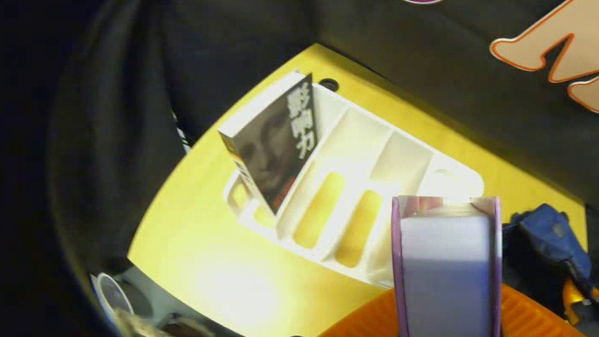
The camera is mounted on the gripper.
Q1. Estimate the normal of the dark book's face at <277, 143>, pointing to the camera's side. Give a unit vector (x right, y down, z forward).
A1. (0.83, 0.34, -0.44)

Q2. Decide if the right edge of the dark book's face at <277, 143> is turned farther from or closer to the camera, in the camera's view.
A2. farther

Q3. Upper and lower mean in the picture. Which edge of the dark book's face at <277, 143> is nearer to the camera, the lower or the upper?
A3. upper

